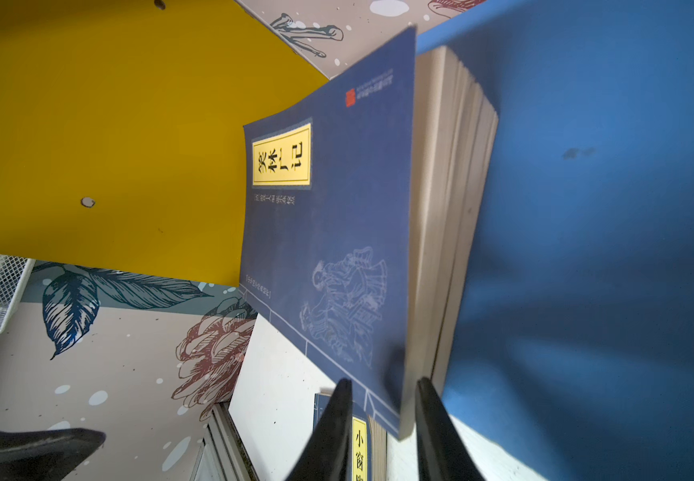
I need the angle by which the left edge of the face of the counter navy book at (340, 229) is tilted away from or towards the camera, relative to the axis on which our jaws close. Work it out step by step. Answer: Normal (right, down, forward): [-0.82, 0.03, -0.57]
Line between the fingertips: [0.99, 0.00, -0.12]
Result: away by 48°
